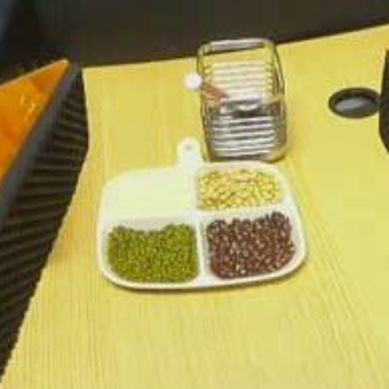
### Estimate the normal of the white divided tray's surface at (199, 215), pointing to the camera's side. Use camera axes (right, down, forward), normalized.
x=-0.11, y=-0.61, z=-0.78

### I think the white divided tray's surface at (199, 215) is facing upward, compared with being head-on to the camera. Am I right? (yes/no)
Yes.

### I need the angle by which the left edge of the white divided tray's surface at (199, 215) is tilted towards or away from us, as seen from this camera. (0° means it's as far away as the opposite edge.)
Away by 7 degrees.

